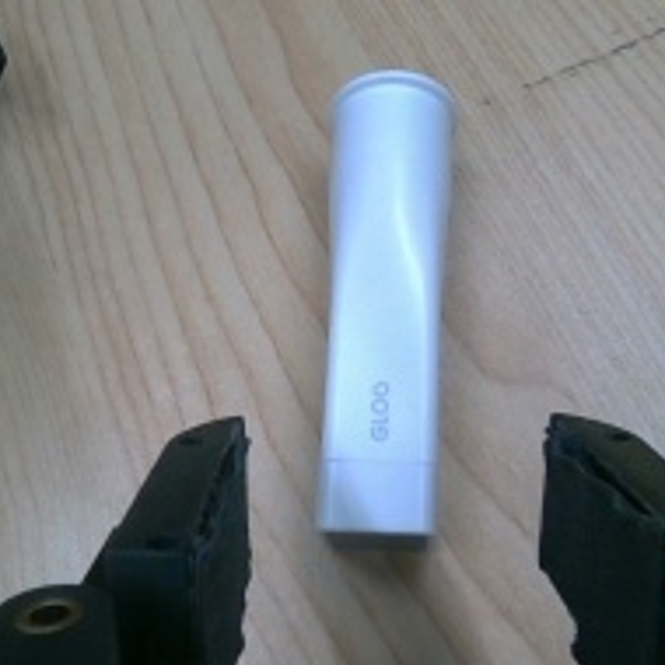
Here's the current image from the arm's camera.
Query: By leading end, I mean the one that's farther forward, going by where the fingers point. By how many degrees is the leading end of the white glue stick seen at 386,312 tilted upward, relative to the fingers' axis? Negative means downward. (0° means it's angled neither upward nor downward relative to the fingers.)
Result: 54
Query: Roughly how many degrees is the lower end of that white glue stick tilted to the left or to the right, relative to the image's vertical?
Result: left by 3°
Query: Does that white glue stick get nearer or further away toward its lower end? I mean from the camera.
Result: nearer
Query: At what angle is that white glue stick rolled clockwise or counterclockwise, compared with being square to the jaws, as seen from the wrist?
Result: CW by 5°
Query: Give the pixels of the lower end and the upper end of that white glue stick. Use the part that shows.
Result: 375,536 and 398,71
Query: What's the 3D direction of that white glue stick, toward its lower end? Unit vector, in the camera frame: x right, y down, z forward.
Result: x=-0.07, y=0.90, z=-0.42
